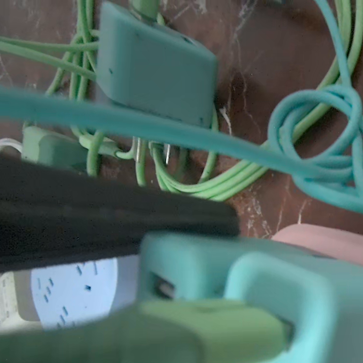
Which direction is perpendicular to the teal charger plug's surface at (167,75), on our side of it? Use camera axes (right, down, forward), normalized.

(0.30, 0.41, -0.86)

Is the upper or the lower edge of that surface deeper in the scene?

Lower.

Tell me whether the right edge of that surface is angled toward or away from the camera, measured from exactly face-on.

Away.

